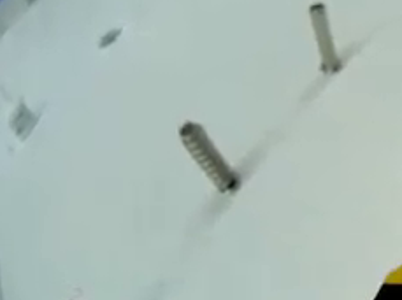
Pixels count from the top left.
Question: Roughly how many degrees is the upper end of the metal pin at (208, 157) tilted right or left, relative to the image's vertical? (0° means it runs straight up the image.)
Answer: Left by 36 deg

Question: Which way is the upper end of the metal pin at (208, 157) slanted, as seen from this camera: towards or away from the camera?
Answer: Towards the camera

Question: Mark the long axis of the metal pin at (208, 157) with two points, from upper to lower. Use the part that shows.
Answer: (184, 123) and (233, 189)

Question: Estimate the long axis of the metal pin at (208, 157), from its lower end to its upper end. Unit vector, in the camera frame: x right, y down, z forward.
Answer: [-0.46, -0.58, -0.67]

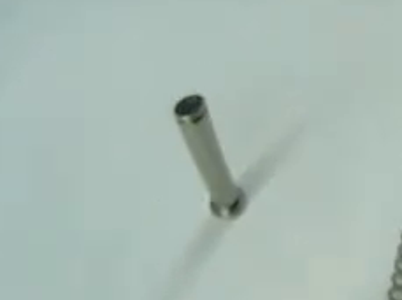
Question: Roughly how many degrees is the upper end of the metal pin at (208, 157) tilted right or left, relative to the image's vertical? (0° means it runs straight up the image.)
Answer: Left by 23 deg

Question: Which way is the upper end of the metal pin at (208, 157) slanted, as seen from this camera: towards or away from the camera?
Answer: Towards the camera

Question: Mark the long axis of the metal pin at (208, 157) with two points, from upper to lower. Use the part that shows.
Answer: (185, 97) and (235, 216)

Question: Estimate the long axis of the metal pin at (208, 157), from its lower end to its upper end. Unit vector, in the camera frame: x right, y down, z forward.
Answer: [-0.30, -0.65, -0.70]

